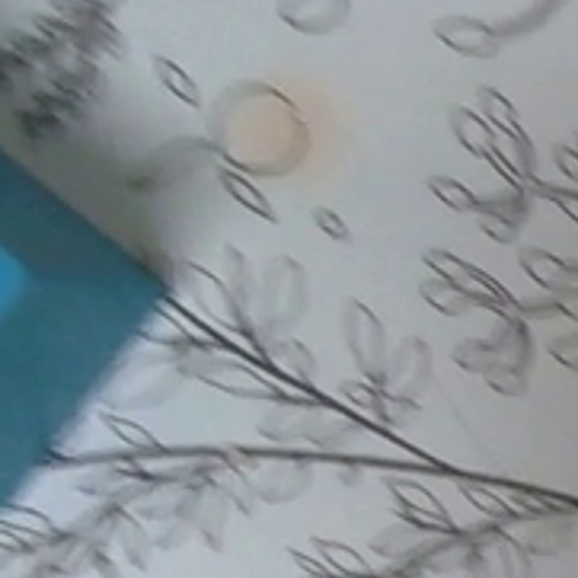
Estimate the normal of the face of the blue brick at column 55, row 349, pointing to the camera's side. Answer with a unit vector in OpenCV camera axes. x=0.66, y=0.62, z=-0.44
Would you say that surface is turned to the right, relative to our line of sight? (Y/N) Y
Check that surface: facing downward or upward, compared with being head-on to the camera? Downward.
